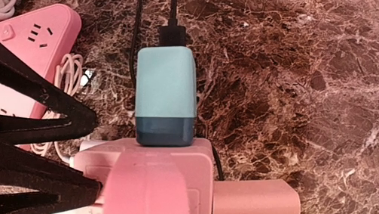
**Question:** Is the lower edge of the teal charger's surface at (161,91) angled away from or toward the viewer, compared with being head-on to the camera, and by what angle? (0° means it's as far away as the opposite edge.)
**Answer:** 8 degrees toward the viewer

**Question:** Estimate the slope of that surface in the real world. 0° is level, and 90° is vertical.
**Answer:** 5 degrees

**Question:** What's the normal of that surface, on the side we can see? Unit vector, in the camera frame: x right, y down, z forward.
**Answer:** x=0.00, y=-0.08, z=-1.00

